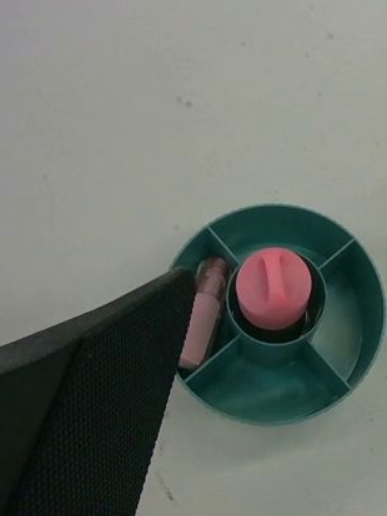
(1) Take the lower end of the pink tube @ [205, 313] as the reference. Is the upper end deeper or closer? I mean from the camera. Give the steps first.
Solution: Ends: upper [217, 257]; lower [193, 370]
Axis, lower to upper (right, down, forward): x=0.19, y=-0.84, z=0.51
Result: deeper
